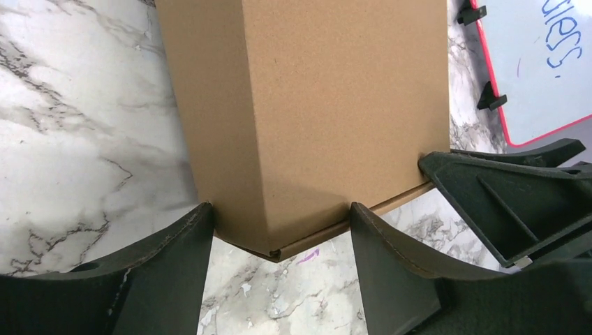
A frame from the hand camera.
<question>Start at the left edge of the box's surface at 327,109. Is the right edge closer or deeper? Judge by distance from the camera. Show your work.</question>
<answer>Normal (right, down, forward): (0.66, 0.09, -0.75)
Result: deeper</answer>
